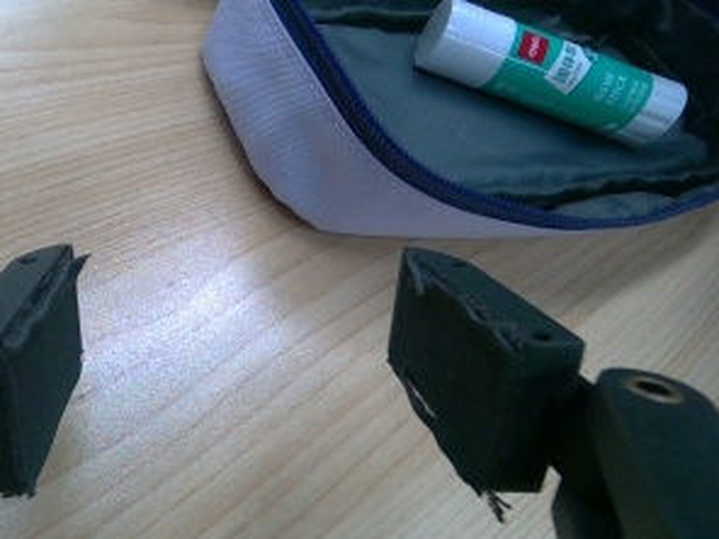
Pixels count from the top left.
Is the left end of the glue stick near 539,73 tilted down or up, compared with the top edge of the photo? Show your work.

Ends: left 423,31; right 675,121
Result: Up

